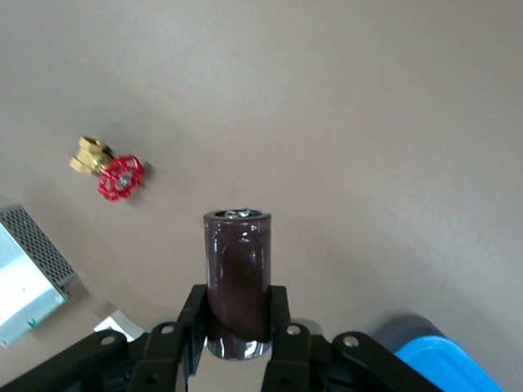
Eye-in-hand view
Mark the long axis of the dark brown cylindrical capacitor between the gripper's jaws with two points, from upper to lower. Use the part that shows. (242,209) and (237,360)
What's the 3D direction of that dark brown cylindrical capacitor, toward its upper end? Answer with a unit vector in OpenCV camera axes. (0.04, -1.00, -0.07)
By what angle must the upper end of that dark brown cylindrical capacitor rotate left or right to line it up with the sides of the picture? Turn it left by 2°.
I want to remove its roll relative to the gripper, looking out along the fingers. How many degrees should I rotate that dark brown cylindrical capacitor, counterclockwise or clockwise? Turn it counterclockwise by 3°.
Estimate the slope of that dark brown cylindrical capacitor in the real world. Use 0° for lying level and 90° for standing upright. 5°.
